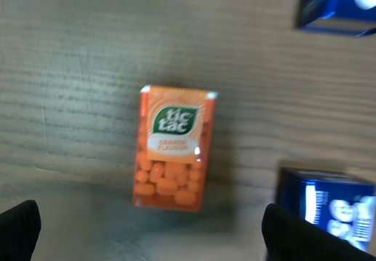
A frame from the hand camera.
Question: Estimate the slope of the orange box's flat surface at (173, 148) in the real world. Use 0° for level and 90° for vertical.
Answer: 5 degrees

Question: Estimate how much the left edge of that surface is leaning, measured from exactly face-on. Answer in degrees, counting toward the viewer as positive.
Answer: 7

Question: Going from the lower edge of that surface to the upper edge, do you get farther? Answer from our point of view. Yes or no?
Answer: no

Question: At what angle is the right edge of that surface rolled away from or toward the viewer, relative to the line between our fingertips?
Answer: away by 4 degrees

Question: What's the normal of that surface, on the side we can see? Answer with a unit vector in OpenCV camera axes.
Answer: (0.17, 0.18, -0.97)

